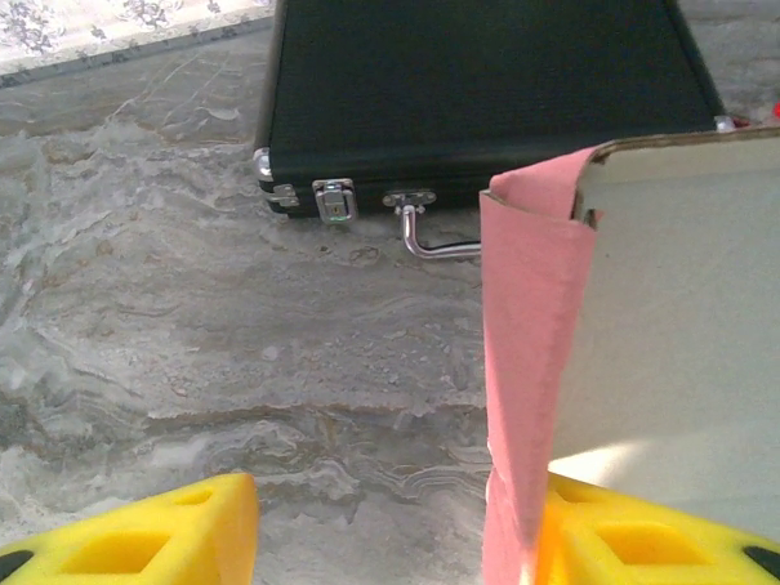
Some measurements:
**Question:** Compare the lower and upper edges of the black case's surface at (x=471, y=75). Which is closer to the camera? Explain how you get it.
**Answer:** Normal (right, down, forward): [-0.07, -0.47, -0.88]
Result: Lower.

